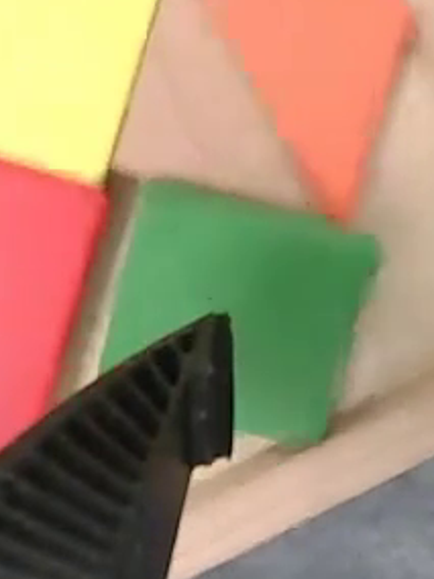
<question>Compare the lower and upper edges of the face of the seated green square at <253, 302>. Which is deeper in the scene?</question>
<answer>Lower</answer>
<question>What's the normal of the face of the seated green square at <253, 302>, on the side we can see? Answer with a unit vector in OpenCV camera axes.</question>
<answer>(-0.02, 0.26, -0.96)</answer>
